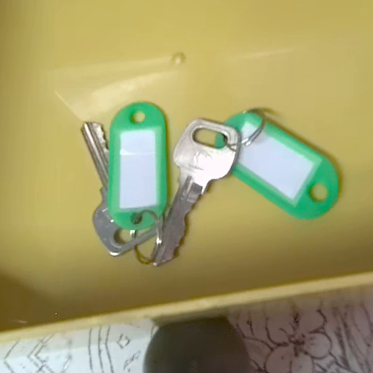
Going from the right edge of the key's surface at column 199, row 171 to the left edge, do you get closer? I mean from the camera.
No
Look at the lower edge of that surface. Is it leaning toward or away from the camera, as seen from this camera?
Toward
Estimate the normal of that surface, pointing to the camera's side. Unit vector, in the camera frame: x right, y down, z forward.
(-0.32, -0.30, -0.90)
